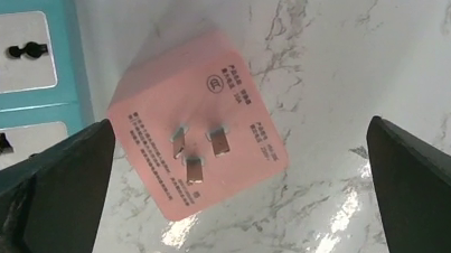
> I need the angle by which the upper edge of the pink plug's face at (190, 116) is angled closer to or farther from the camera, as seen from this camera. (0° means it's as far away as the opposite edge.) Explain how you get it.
Normal (right, down, forward): (0.13, 0.34, -0.93)
Result: closer by 19 degrees
